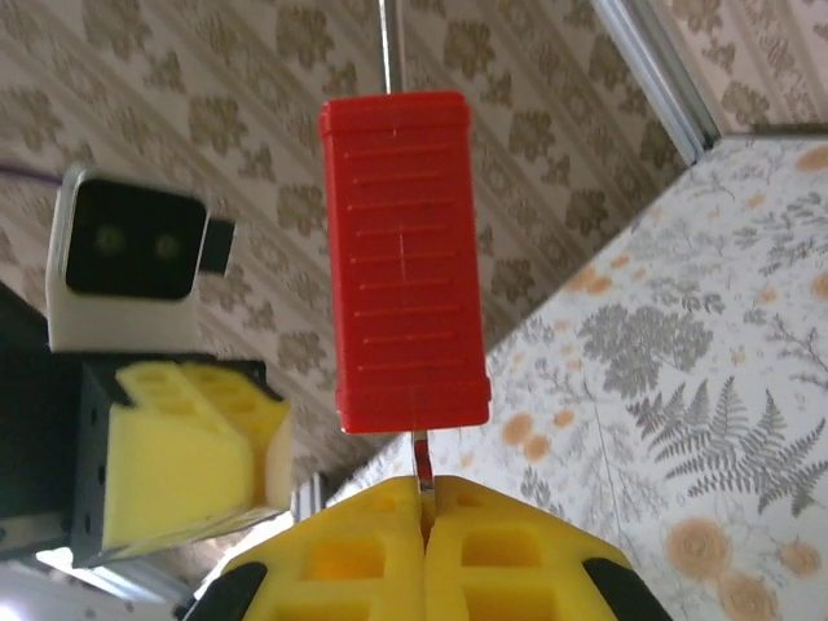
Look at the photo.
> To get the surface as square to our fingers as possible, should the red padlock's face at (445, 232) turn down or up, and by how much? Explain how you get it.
Normal (right, down, forward): x=0.09, y=-0.04, z=-1.00
Fingers: x=0.00, y=-0.42, z=0.91
Result: turn it 27° down
